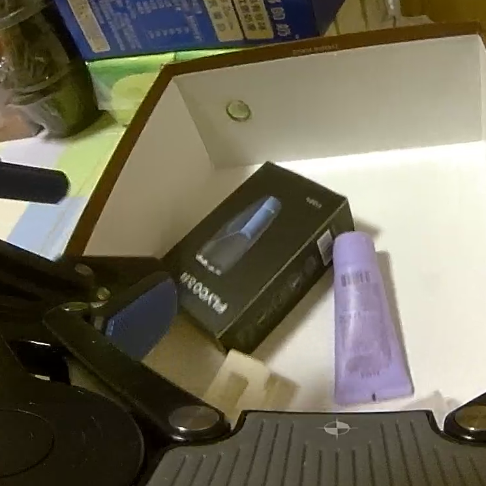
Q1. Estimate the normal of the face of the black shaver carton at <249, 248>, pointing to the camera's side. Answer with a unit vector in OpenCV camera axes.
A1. x=-0.31, y=-0.58, z=-0.75

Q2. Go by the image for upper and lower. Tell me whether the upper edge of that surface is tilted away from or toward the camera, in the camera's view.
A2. away

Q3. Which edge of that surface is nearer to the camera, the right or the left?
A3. right

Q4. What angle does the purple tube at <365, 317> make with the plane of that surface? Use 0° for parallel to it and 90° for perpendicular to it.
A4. 10 deg

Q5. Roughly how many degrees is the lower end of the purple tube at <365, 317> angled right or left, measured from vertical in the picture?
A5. 4 deg right

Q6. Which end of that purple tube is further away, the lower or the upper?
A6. upper

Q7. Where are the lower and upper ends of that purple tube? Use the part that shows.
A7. <372, 404> and <359, 230>

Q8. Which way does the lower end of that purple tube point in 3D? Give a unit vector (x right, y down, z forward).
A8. x=-0.05, y=0.90, z=-0.44

